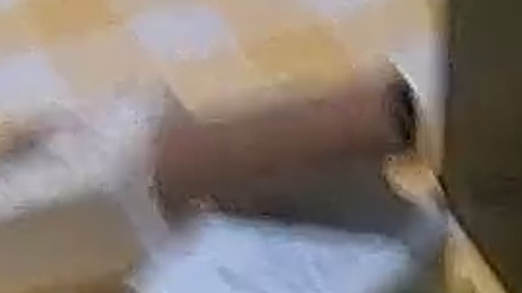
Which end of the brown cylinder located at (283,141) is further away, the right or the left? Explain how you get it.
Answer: Ends: right (418,109); left (150,176)
Axis, left to right (right, down, forward): x=0.86, y=-0.22, z=-0.45
Result: left
